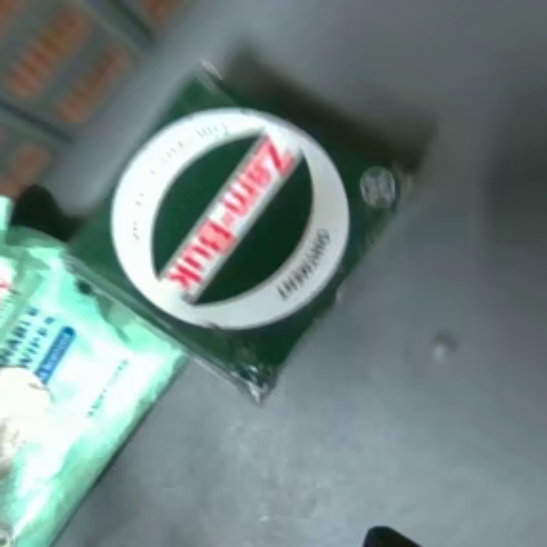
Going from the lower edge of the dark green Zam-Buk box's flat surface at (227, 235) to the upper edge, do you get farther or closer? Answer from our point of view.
Farther.

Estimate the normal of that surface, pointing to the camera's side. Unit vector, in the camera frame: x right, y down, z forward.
(0.09, -0.27, -0.96)

